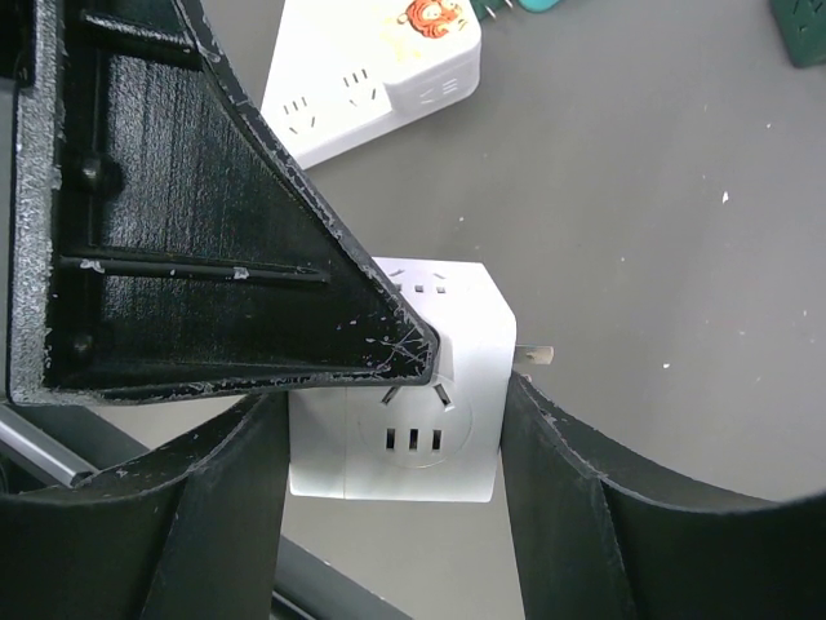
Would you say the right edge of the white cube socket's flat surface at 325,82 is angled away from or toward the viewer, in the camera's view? toward
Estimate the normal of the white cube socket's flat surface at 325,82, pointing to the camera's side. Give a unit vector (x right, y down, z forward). (-0.11, -0.02, -0.99)
